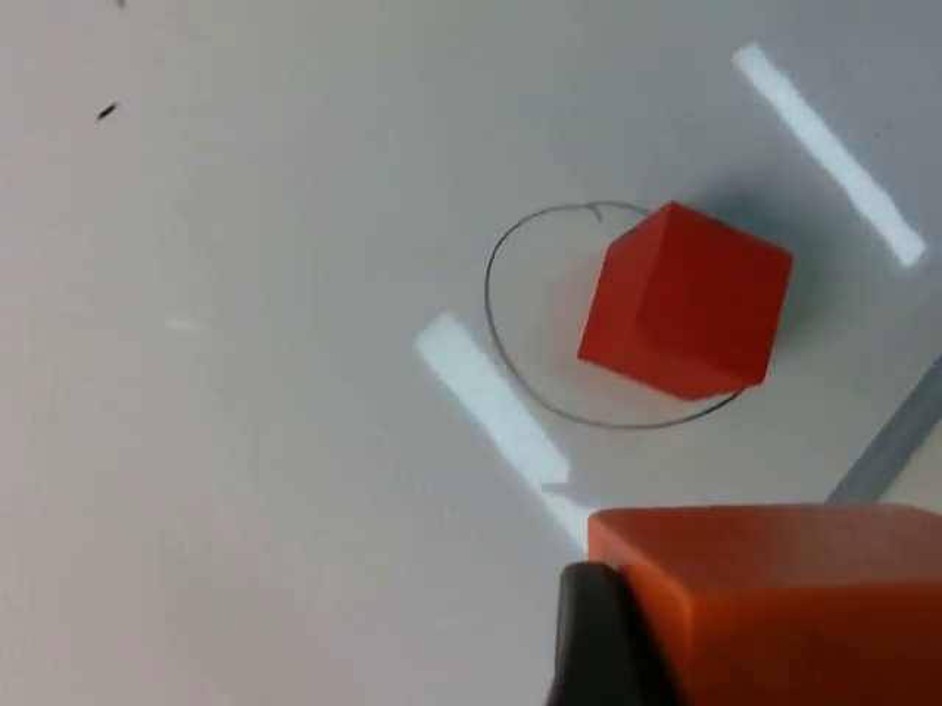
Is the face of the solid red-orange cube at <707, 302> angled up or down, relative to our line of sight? up
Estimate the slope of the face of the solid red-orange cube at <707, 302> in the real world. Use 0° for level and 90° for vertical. 4 deg
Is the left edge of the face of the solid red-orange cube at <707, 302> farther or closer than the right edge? closer
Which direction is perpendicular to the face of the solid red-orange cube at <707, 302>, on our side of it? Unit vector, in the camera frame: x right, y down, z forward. [0.18, -0.17, -0.97]
